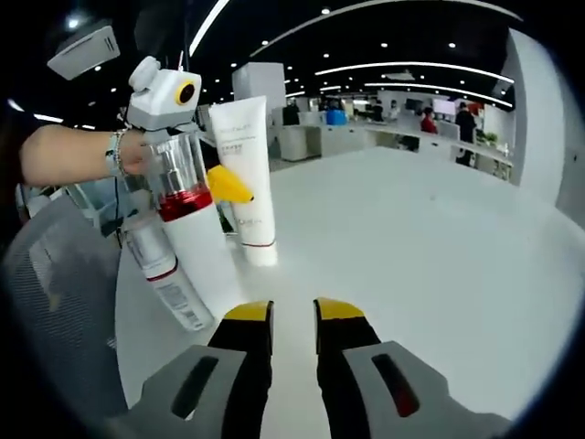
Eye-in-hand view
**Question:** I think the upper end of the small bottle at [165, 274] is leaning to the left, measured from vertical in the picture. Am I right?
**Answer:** yes

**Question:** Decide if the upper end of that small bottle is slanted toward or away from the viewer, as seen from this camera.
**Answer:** toward

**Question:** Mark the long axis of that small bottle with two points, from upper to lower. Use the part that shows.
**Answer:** [135, 214] and [204, 329]

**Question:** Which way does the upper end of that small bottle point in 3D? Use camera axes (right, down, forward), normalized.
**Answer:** (-0.17, -0.89, -0.43)

